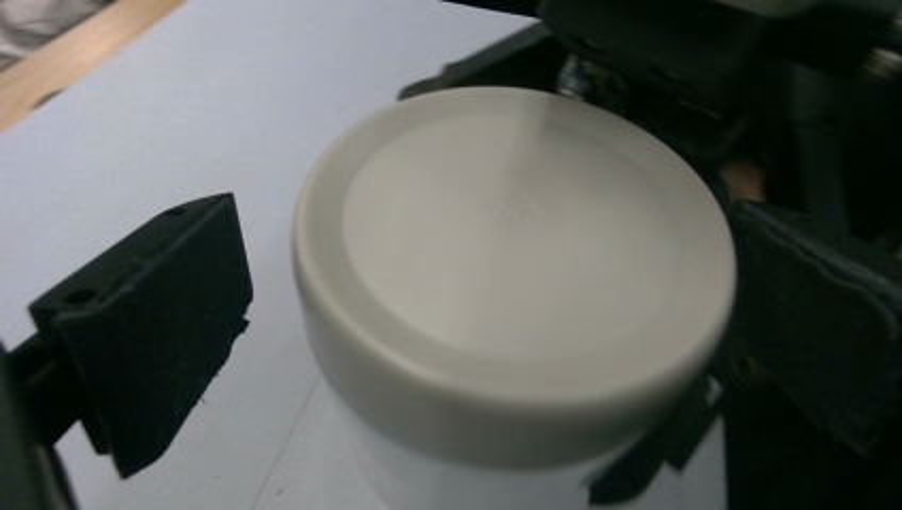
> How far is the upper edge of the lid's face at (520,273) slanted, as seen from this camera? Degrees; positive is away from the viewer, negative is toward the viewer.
33
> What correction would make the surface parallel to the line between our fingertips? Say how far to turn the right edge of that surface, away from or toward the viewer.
turn it 2° toward the viewer
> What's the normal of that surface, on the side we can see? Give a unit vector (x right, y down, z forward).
x=0.03, y=-0.57, z=-0.82
